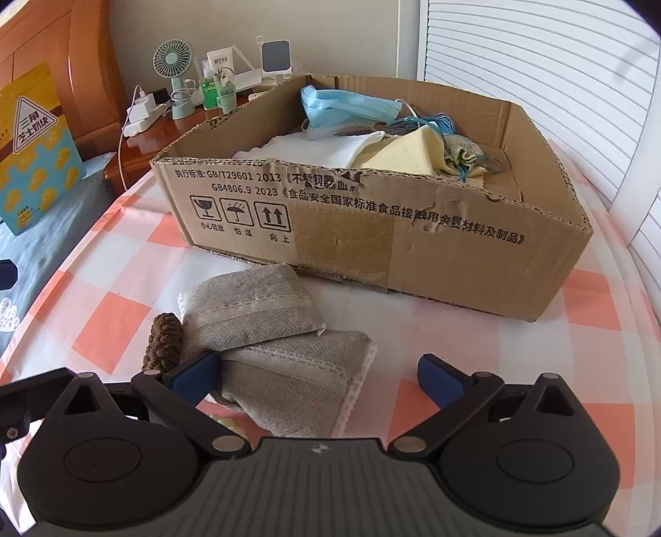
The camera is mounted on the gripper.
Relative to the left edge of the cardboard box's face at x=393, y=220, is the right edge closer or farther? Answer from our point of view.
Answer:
Closer.
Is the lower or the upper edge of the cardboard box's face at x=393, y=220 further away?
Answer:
The lower edge.
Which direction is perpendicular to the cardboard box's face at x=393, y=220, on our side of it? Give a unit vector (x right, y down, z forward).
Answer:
(-0.33, 0.70, -0.63)
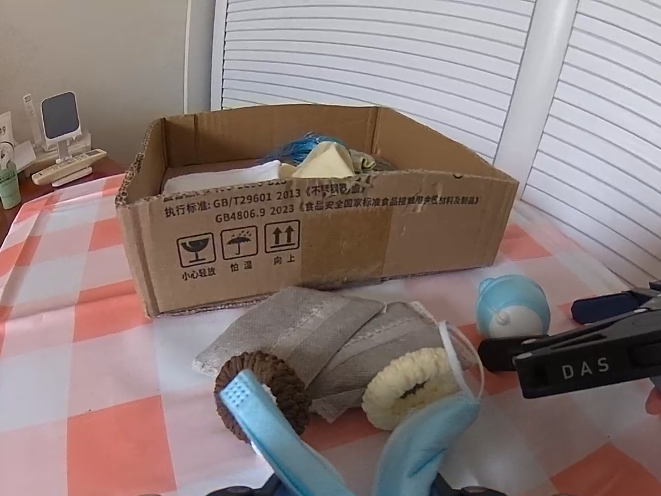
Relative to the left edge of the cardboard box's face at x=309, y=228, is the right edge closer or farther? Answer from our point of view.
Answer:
Farther.
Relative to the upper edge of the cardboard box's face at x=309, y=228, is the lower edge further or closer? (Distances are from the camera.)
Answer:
Further.
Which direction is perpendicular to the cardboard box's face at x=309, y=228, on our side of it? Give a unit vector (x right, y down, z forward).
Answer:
(0.31, 0.51, -0.80)
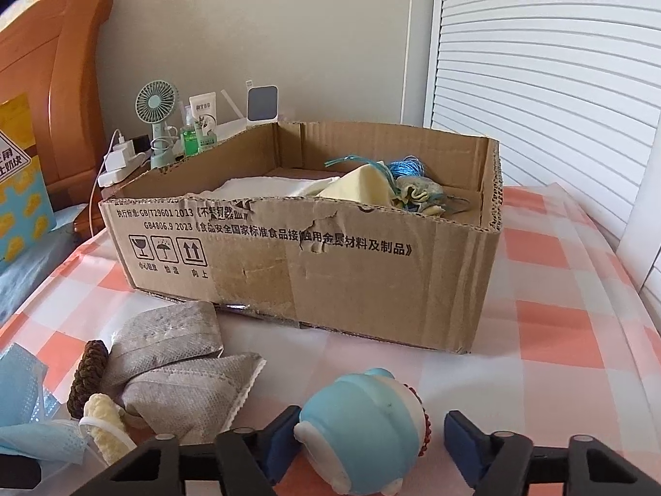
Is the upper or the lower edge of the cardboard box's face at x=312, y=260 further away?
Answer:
The lower edge.
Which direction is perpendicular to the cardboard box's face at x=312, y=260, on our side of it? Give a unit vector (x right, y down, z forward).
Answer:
(-0.36, 0.48, -0.80)
